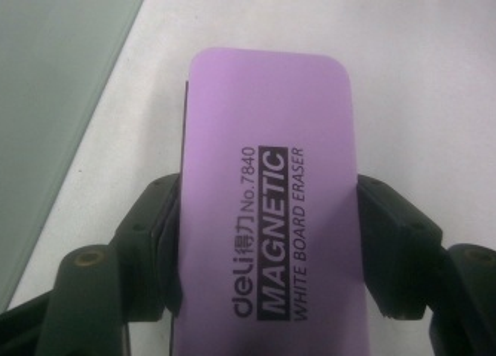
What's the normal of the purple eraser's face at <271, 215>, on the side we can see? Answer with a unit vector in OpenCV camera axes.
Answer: (0.13, -0.23, -0.96)
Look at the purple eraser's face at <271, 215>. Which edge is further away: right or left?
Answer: the right edge
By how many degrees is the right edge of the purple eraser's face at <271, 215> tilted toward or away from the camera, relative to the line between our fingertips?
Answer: 5 deg away from the camera
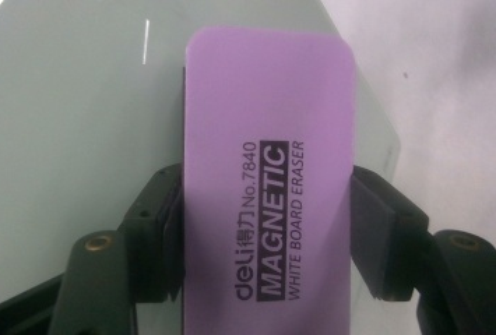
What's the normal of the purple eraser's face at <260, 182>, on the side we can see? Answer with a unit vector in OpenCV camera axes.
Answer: (0.13, -0.07, -0.99)
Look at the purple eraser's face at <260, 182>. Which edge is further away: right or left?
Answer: the right edge
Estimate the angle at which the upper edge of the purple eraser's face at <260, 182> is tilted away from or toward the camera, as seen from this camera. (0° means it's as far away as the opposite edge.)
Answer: 1 deg away from the camera
